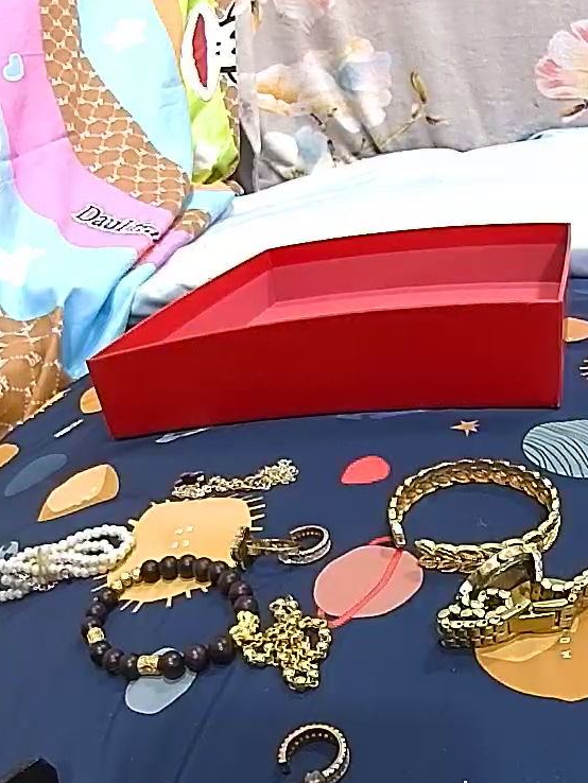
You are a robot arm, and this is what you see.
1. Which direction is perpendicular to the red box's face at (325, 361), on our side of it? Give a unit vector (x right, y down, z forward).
[-0.33, 0.42, -0.85]
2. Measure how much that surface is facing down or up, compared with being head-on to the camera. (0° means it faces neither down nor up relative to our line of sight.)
down by 23°
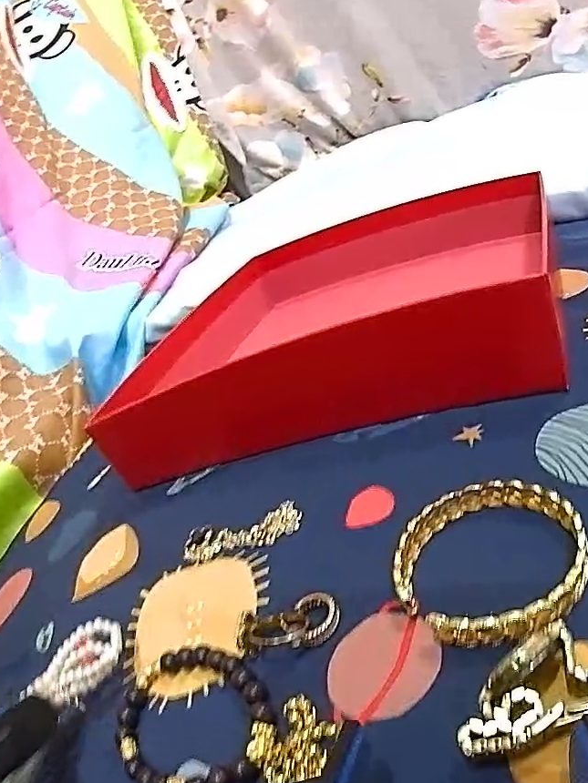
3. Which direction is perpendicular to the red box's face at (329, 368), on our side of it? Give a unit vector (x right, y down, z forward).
[-0.28, 0.56, -0.78]
